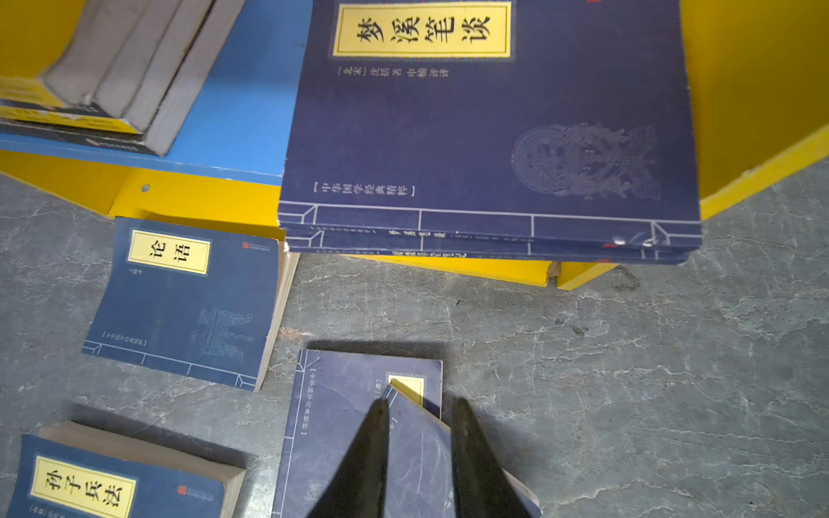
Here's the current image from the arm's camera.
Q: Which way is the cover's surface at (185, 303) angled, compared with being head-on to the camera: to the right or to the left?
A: left
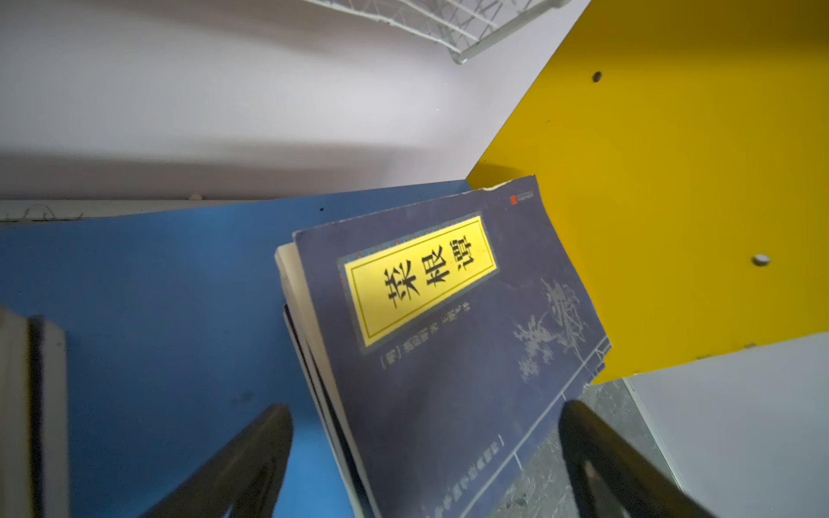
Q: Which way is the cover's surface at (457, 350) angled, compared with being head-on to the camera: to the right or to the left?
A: right
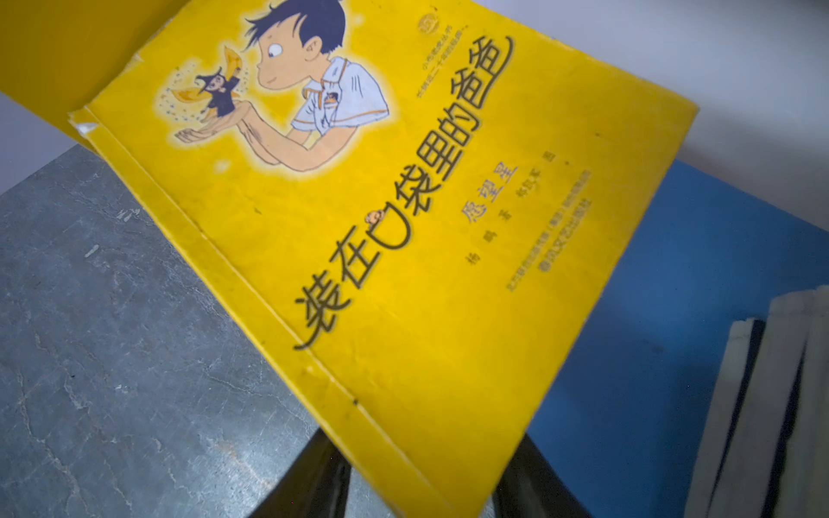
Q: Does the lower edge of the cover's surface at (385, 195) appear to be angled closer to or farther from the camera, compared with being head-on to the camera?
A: closer
